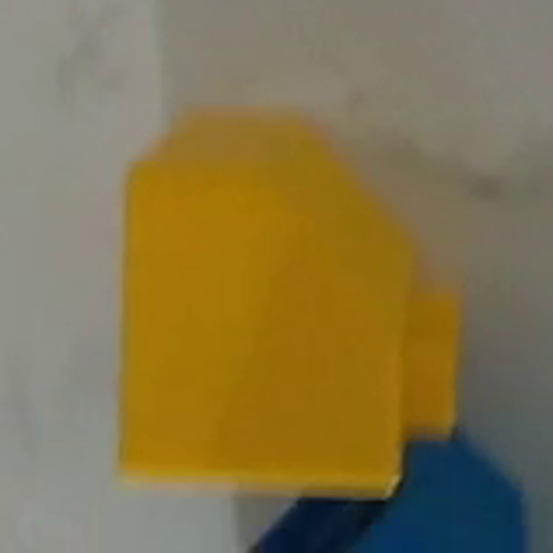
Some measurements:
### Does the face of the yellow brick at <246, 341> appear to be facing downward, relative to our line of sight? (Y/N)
Y

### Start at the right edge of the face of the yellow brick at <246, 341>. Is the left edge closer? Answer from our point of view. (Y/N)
N

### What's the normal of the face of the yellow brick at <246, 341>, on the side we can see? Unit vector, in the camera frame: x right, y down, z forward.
[-0.14, 0.28, -0.95]

